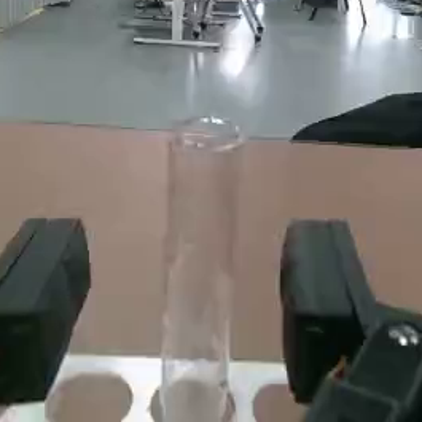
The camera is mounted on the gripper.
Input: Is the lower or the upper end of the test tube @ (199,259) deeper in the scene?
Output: lower
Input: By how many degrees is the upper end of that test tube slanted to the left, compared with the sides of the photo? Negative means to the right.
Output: -2
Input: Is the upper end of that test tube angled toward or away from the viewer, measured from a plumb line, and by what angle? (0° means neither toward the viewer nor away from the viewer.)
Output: 6 degrees toward
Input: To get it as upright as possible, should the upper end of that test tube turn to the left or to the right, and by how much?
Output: turn it 1 degree right
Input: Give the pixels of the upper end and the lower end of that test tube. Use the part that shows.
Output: (204,118) and (194,421)
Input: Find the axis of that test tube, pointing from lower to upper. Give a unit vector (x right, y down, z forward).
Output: [0.03, -0.84, -0.54]
